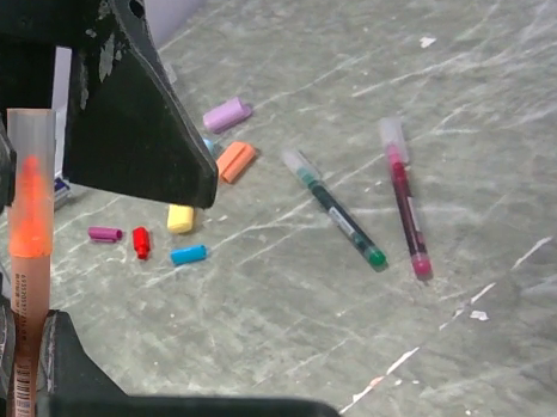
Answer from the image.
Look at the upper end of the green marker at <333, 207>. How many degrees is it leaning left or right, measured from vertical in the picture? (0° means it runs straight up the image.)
39° left
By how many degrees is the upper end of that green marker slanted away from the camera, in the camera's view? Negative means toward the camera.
41
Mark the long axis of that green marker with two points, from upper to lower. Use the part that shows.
<285, 149> and <383, 268>
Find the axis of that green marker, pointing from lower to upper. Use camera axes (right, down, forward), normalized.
(-0.40, -0.61, 0.68)
